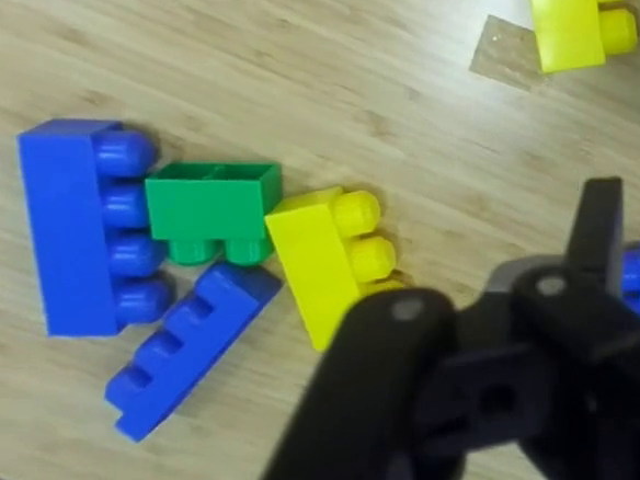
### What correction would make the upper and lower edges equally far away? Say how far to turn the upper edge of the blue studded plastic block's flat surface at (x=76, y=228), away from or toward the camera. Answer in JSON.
{"turn": "away", "degrees": 27}

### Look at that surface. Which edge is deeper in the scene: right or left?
Left.

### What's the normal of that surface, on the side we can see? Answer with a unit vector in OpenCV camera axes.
[-0.26, 0.42, -0.87]

